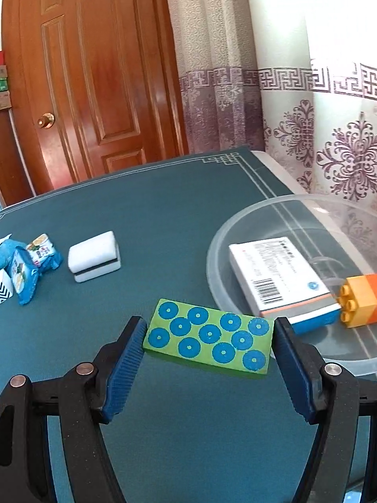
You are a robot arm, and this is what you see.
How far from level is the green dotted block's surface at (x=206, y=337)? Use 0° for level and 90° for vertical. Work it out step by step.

Normal (right, down, forward): (-0.10, -0.61, -0.79)
Up: (-0.16, -0.76, -0.63)
Result: 13 degrees

